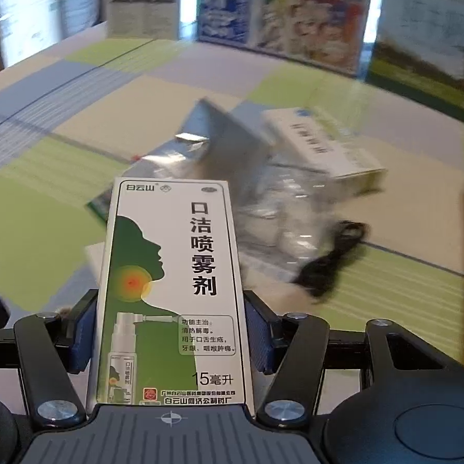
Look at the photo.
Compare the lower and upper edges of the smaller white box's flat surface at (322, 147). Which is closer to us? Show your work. Normal (right, down, forward): (0.10, -0.70, -0.71)
Result: Lower
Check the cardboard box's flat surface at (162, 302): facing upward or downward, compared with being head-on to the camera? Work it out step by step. Normal (right, down, forward): (0.13, -0.65, -0.75)
Result: Up
